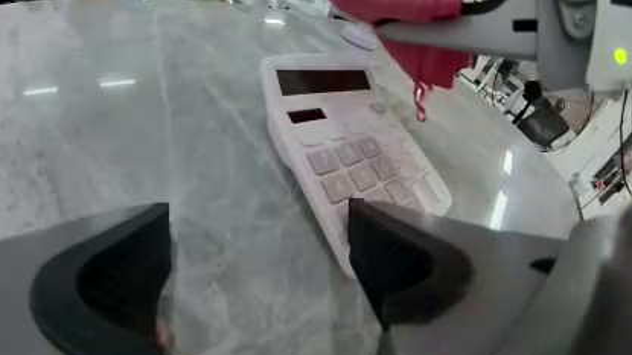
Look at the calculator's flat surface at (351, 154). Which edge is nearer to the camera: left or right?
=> left
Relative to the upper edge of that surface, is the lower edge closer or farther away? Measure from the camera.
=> closer
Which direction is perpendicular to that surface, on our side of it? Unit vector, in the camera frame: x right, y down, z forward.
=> (0.46, -0.38, -0.80)
